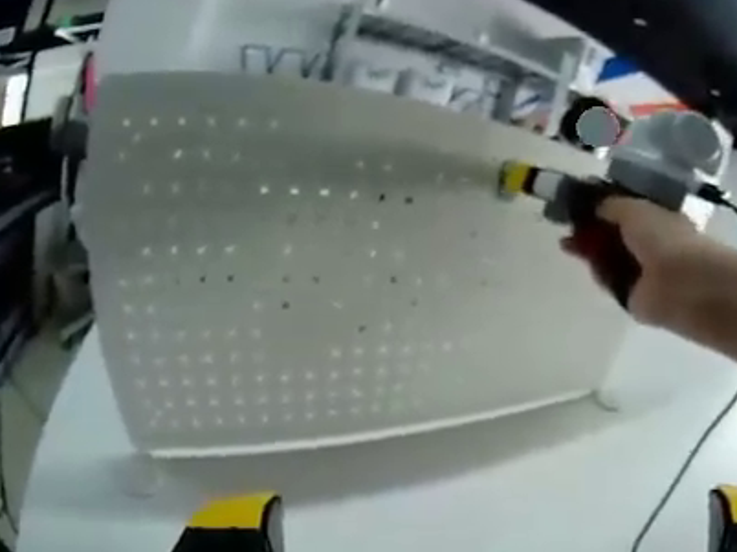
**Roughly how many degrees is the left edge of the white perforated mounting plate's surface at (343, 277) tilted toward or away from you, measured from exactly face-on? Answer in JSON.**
{"direction": "toward", "degrees": 14}

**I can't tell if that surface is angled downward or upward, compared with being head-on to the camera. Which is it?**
down

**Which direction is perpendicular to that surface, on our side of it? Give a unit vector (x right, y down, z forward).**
(0.27, 0.37, -0.89)

